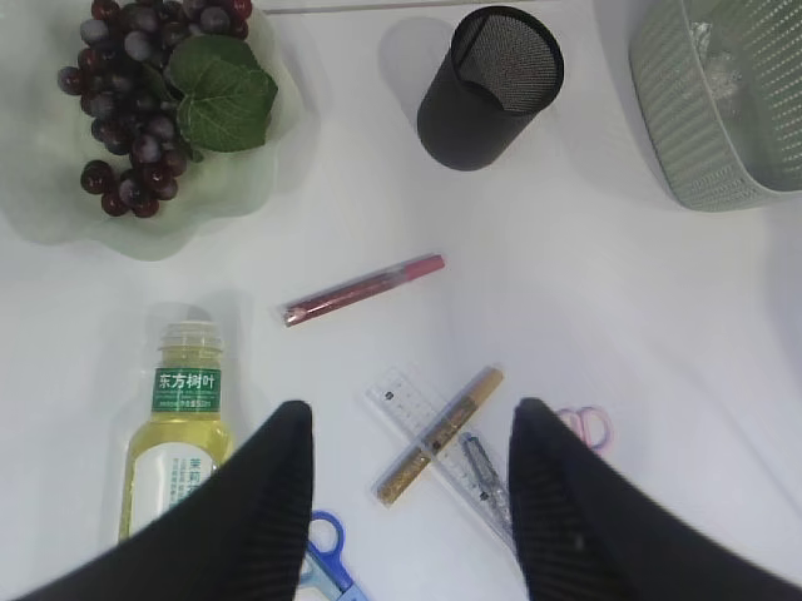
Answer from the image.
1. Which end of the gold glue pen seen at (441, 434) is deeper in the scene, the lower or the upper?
Upper
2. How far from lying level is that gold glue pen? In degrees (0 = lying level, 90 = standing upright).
2 deg
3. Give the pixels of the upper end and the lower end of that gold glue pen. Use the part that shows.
(499, 370) and (380, 500)
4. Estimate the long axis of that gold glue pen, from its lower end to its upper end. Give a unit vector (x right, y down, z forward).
x=0.69, y=-0.67, z=0.26
